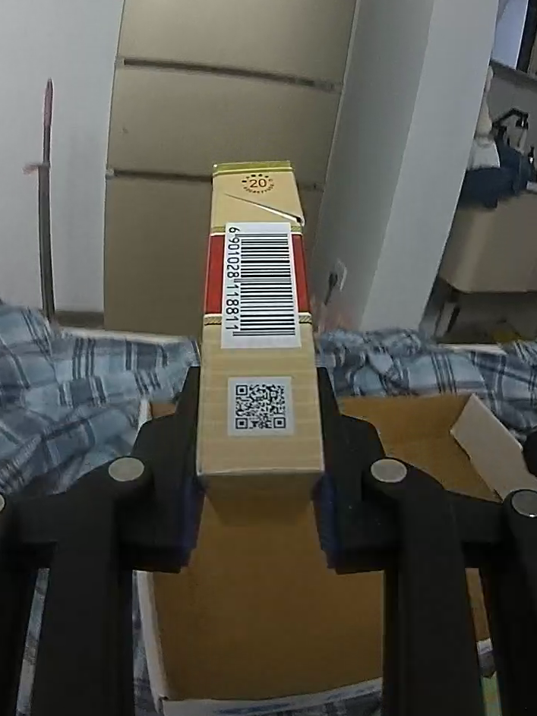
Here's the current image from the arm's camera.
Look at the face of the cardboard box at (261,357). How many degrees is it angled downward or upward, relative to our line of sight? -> upward by 32°
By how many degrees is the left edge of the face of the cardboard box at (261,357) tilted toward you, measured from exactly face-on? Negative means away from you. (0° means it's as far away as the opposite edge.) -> -4
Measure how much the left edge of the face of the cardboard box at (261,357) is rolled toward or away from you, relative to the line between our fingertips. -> away from me by 4°
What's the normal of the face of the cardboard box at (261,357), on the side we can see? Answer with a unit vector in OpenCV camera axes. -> (-0.04, -0.53, -0.85)
